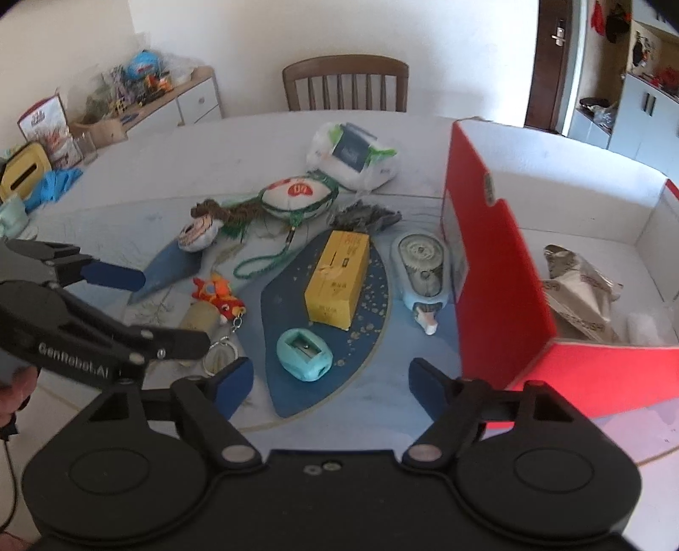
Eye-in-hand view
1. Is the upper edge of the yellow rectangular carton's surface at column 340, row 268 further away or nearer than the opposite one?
further away
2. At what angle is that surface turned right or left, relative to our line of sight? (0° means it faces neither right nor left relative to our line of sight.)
left by 5°
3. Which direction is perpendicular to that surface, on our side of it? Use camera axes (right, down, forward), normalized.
x=-0.07, y=-0.69, z=-0.73
